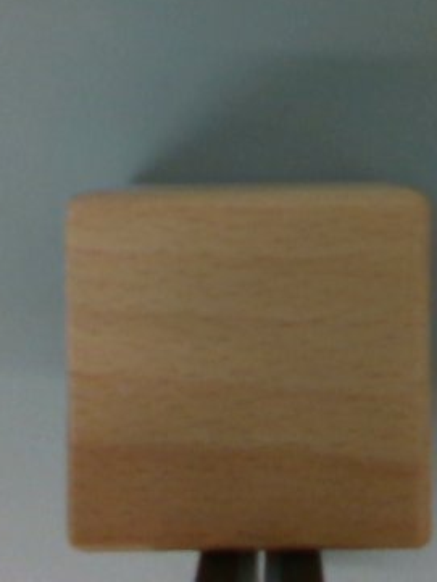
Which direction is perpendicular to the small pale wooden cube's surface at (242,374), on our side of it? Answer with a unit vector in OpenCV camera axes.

[-0.09, 0.11, -0.99]

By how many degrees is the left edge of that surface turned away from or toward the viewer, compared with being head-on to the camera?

away by 4°

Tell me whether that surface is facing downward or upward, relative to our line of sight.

down

